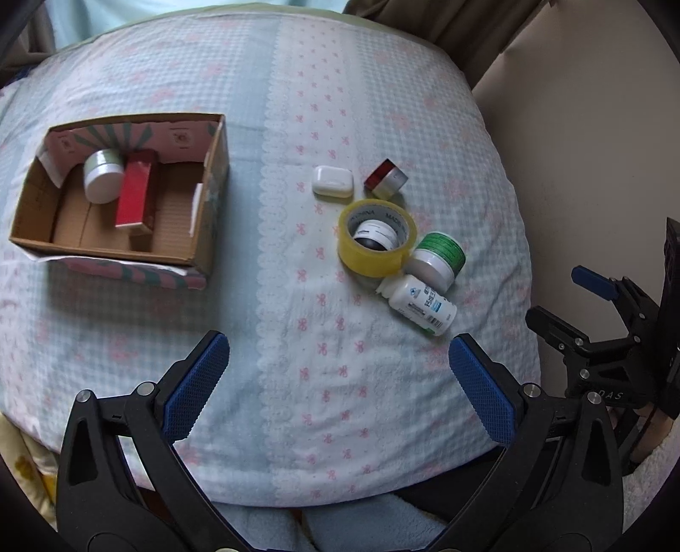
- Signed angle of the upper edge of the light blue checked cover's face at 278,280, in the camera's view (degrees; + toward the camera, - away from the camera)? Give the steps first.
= Normal (right, down, forward): [0.26, -0.16, -0.95]
Result: -8
